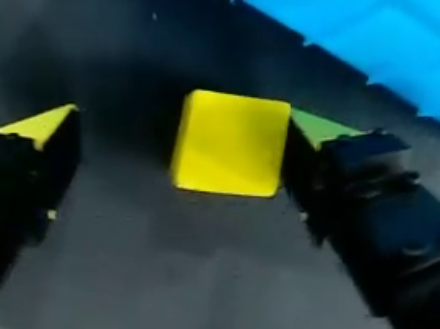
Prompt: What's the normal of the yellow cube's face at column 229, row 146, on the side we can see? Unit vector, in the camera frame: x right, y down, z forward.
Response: [0.18, 0.16, -0.97]

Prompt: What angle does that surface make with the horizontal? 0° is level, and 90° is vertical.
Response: 2°

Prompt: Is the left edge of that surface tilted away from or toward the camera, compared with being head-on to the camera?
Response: toward the camera

